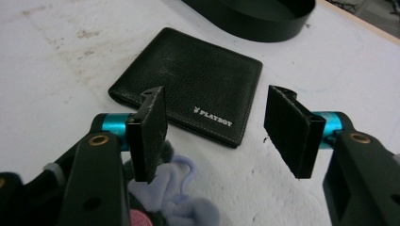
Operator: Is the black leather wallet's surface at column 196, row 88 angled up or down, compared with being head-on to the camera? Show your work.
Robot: Normal (right, down, forward): (0.15, -0.52, -0.84)
Result: up
